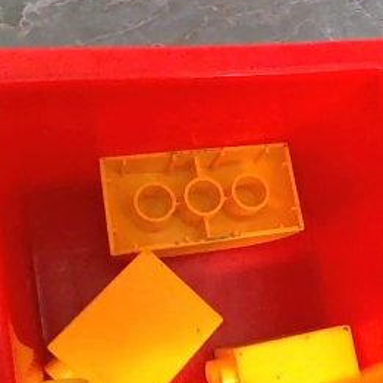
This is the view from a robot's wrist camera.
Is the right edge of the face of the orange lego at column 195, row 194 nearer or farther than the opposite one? farther
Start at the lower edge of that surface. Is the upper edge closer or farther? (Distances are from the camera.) farther
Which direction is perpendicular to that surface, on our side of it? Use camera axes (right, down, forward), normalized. (0.16, -0.18, -0.97)
